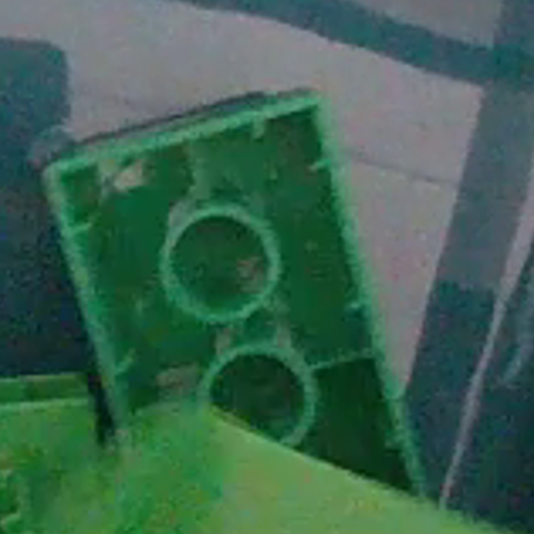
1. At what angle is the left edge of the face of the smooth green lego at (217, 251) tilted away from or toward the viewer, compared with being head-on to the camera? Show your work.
Normal (right, down, forward): [0.14, 0.20, -0.97]
Result: toward by 6 degrees
